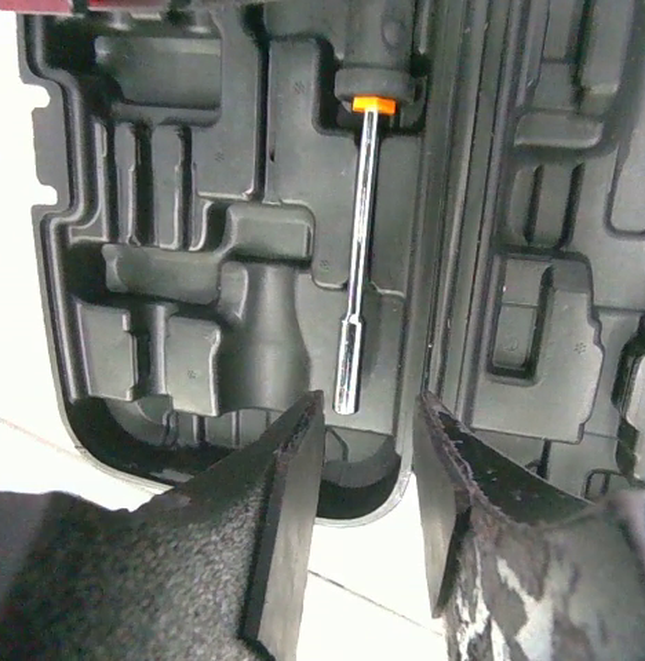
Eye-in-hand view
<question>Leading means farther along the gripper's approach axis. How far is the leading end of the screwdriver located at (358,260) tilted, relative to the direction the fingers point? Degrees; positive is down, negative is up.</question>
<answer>-59</answer>
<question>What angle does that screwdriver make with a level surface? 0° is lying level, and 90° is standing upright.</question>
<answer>2°</answer>
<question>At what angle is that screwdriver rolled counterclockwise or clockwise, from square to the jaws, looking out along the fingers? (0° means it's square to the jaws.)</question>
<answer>clockwise by 7°</answer>
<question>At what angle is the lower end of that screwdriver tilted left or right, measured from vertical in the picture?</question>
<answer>left by 5°</answer>
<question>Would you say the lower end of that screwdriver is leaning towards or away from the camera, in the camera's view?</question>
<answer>away</answer>
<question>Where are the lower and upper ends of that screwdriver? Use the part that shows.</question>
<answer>(344,414) and (374,96)</answer>
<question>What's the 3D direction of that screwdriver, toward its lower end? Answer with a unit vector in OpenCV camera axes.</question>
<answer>(-0.07, 0.95, 0.31)</answer>
